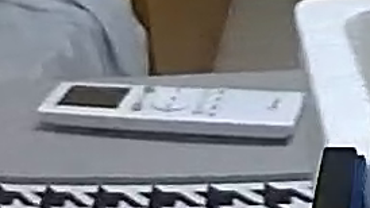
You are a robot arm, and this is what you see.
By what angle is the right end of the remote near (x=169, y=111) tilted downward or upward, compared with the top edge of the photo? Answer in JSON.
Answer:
{"direction": "down", "degrees": 4}
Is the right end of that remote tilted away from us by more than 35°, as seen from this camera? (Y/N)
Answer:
N
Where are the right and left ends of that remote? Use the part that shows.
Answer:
(x=302, y=119) and (x=36, y=100)
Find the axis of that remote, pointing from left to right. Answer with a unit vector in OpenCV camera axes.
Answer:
[0.95, 0.05, -0.31]
